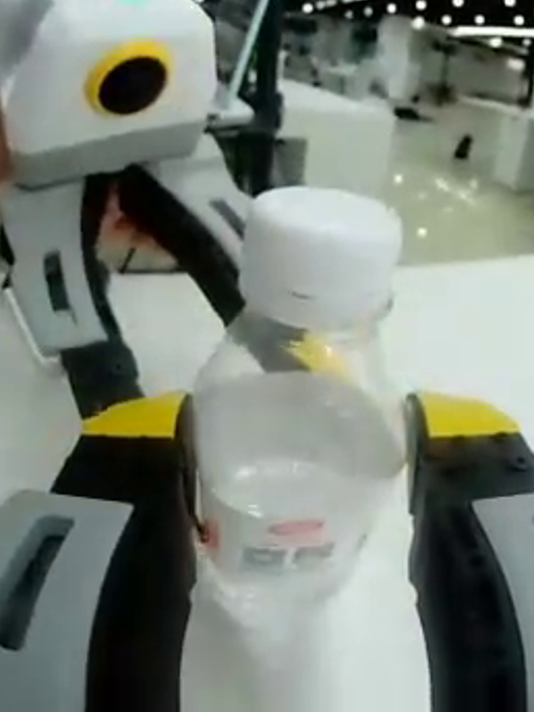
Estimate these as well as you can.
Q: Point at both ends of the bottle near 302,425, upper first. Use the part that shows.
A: 325,189 and 275,652
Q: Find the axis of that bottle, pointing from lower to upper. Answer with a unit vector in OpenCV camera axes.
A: (0.07, -0.92, -0.38)
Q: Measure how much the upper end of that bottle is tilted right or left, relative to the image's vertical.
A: right by 6°
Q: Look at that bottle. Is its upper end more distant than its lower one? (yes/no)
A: no
